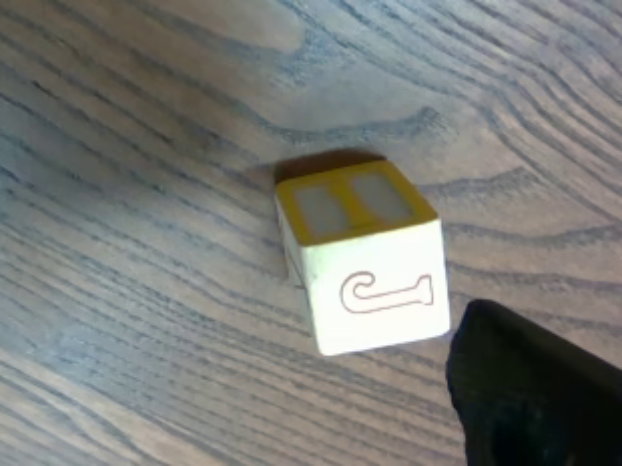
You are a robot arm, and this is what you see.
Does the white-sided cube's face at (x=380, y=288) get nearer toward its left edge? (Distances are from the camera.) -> Yes.
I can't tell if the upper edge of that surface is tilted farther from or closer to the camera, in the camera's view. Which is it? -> Closer to the camera.
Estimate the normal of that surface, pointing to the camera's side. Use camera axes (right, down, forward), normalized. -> (0.23, 0.51, -0.83)
